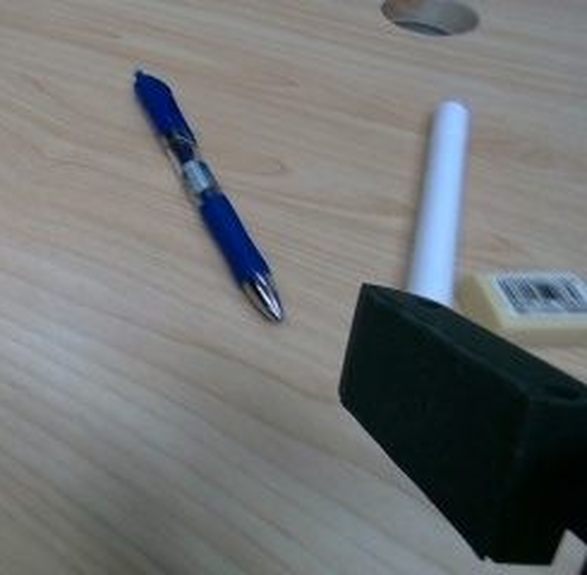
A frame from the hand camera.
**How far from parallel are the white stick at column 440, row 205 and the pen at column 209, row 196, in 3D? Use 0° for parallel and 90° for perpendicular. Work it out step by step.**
Ends: upper column 453, row 101; lower column 428, row 303
Axis, lower to upper (right, down, forward): x=0.21, y=-0.73, z=0.65
Other ends: upper column 141, row 70; lower column 277, row 321
Other axis, lower to upper: x=-0.43, y=-0.78, z=0.46
Result: 39°

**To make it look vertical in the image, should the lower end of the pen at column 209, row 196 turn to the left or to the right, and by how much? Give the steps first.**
Ends: lower column 277, row 321; upper column 141, row 70
Result: Turn it 28° left

